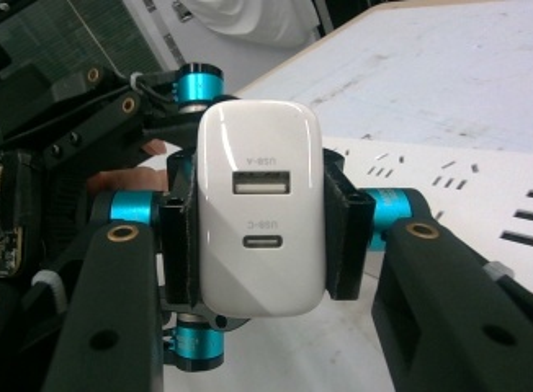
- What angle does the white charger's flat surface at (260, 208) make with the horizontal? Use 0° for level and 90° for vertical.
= 58 degrees
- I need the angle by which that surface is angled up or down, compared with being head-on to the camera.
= Up by 1 degree
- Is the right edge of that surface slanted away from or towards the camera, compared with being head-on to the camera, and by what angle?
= Away by 6 degrees
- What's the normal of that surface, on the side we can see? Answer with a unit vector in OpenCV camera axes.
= [0.13, -0.05, -0.99]
